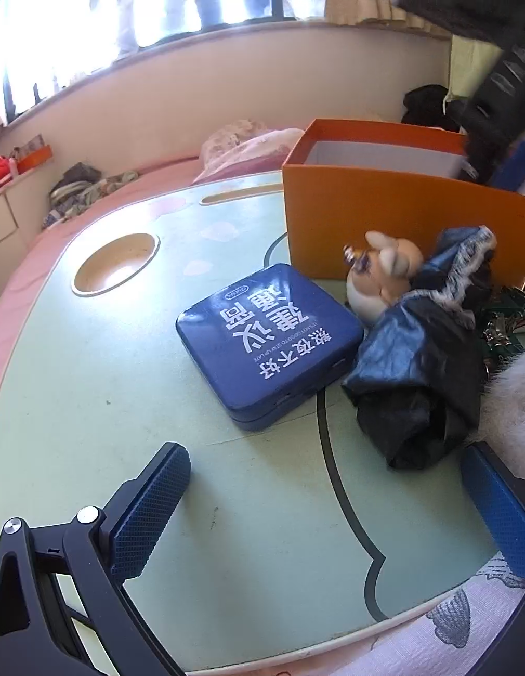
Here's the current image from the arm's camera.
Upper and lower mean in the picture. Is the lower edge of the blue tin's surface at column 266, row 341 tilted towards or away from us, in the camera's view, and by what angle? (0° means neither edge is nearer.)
38 deg towards us
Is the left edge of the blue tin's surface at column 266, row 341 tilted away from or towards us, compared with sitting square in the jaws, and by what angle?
4 deg away from us
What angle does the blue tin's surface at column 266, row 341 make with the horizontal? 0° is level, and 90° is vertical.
6 deg
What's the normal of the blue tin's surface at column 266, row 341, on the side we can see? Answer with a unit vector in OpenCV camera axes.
[-0.21, -0.61, -0.76]
